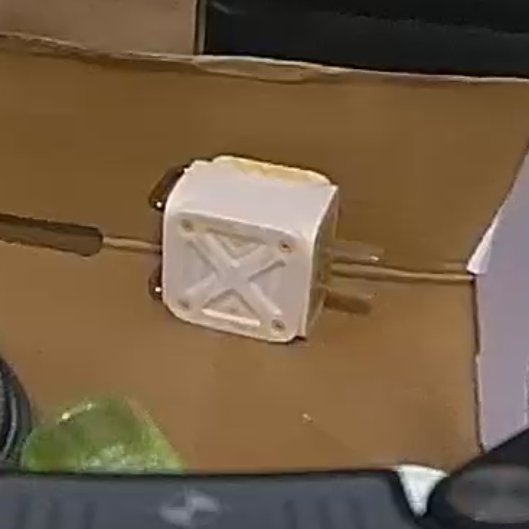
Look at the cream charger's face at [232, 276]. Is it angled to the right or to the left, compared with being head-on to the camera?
left
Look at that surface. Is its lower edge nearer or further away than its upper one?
further away
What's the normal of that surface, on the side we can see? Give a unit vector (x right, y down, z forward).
(-0.27, 0.54, -0.80)
